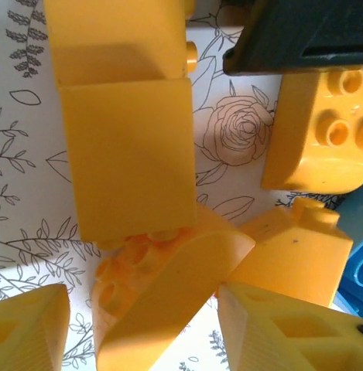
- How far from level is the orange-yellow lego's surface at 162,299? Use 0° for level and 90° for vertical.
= 4°
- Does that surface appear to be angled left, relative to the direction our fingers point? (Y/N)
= N
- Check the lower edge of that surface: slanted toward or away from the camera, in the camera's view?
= away
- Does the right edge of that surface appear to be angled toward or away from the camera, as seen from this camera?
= away
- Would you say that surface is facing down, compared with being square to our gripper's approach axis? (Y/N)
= N
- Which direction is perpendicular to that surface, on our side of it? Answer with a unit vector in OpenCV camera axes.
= x=0.29, y=0.29, z=-0.91
